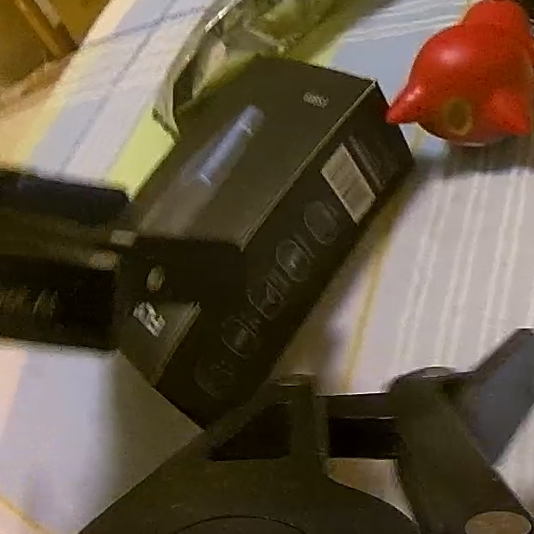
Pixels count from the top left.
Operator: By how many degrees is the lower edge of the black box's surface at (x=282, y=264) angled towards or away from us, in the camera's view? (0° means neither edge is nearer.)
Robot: 21 degrees away.
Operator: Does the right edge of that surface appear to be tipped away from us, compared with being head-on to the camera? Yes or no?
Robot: Yes.
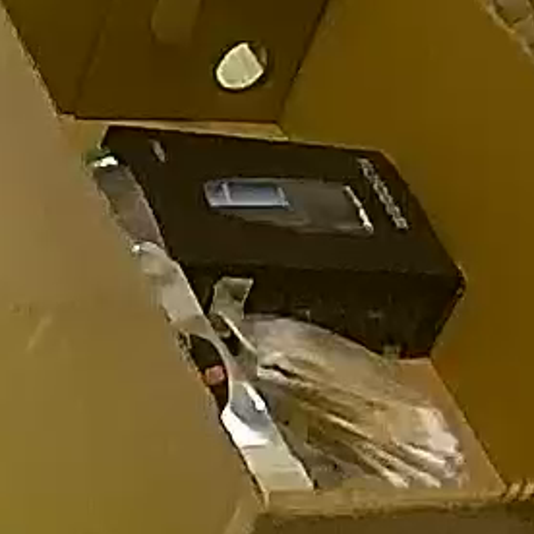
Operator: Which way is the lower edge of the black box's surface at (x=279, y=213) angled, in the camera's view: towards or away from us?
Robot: Towards.
